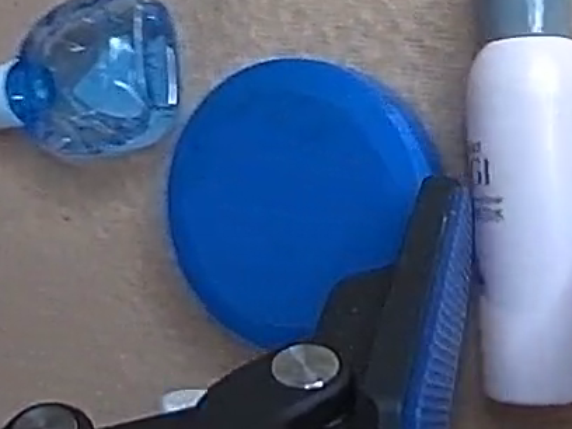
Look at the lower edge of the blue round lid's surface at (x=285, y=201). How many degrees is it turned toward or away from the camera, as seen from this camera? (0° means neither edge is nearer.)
4 degrees away
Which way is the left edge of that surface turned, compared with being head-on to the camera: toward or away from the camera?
Away
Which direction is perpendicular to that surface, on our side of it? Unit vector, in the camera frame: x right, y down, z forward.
(-0.47, 0.07, -0.88)
